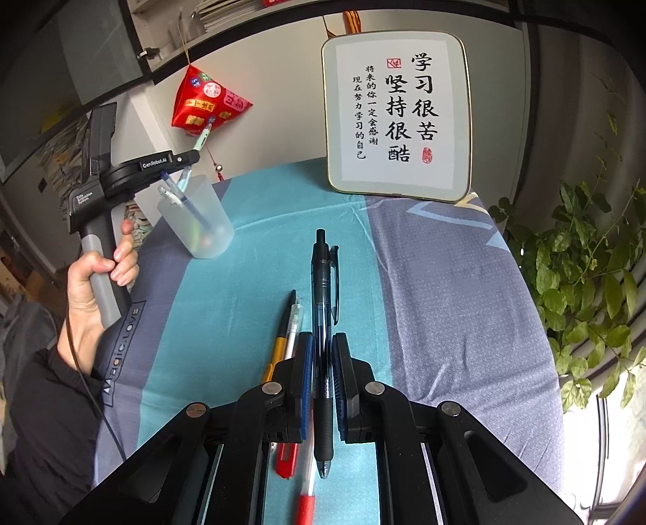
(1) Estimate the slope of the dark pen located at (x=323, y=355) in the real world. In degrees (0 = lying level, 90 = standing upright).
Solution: 17°.
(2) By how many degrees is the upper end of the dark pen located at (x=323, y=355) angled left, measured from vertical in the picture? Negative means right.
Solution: 0
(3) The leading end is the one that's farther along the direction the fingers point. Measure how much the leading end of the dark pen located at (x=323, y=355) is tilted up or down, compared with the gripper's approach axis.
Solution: Up by 54°.
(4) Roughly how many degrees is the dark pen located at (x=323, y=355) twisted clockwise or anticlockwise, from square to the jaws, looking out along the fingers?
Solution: 0°.
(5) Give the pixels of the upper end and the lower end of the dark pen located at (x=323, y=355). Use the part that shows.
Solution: (x=323, y=229) and (x=323, y=478)
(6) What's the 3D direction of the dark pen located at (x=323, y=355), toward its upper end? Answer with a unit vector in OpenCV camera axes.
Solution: x=0.00, y=-0.91, z=0.42
